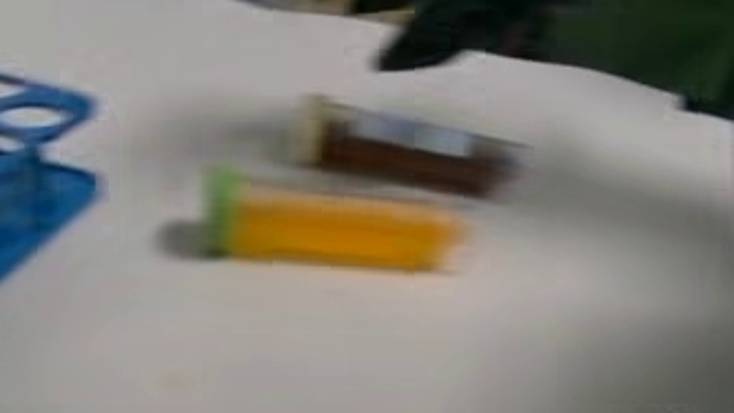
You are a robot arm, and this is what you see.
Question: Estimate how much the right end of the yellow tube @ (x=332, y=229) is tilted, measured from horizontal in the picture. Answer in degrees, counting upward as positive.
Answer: -6

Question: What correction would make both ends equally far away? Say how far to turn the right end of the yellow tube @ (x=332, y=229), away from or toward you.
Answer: turn it toward me by 10°

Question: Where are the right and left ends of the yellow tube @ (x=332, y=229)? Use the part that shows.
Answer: (x=461, y=242) and (x=204, y=217)

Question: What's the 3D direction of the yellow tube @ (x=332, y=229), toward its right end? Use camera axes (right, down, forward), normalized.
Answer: x=0.97, y=0.11, z=0.20

